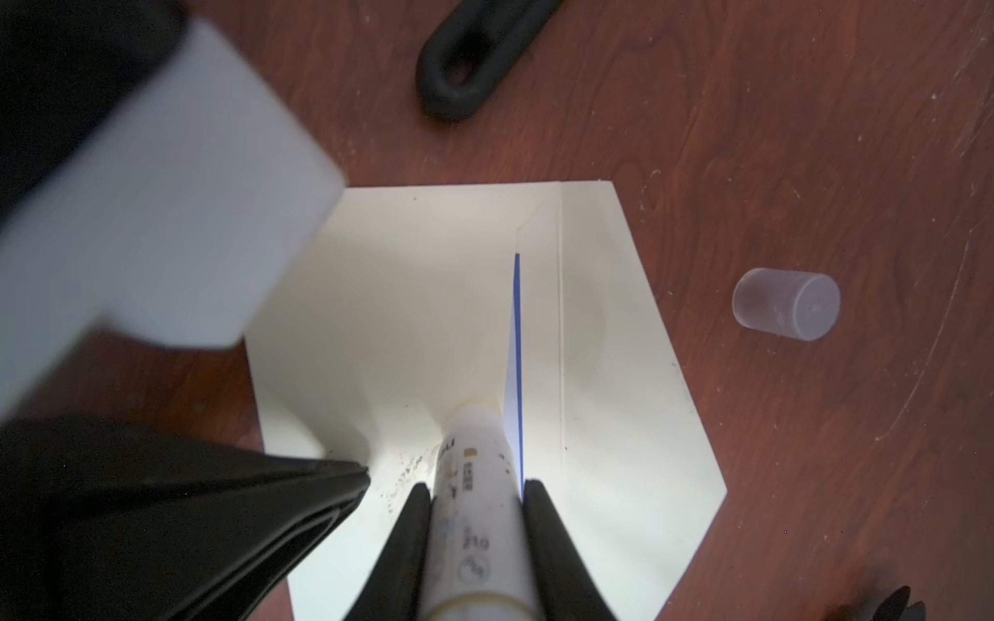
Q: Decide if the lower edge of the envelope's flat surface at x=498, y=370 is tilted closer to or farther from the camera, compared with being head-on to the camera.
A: farther
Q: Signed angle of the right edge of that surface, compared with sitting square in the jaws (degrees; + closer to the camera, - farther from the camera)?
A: -12
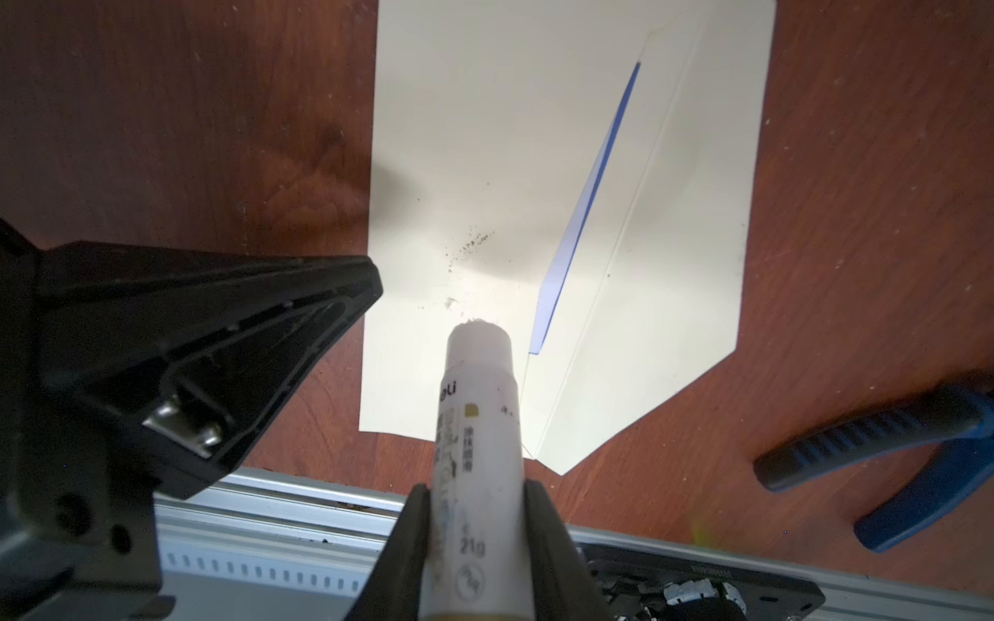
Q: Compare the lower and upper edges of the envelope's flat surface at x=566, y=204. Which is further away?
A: lower
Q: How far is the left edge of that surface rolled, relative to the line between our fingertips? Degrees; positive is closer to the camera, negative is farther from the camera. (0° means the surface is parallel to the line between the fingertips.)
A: -2
